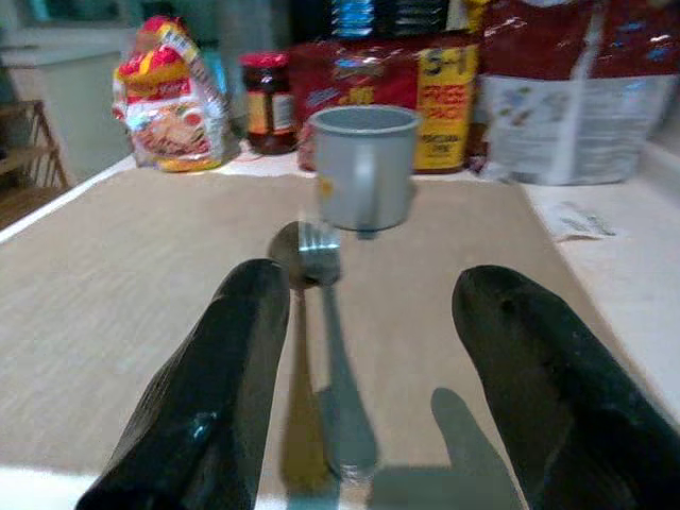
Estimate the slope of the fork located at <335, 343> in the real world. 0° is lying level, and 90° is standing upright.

3 degrees

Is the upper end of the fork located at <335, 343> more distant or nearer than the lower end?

more distant

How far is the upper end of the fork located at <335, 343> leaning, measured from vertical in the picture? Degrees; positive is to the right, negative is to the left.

-8

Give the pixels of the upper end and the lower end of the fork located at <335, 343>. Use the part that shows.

<316, 219> and <355, 482>

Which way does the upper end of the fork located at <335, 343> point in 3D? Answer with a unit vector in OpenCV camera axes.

[-0.12, -0.54, 0.83]

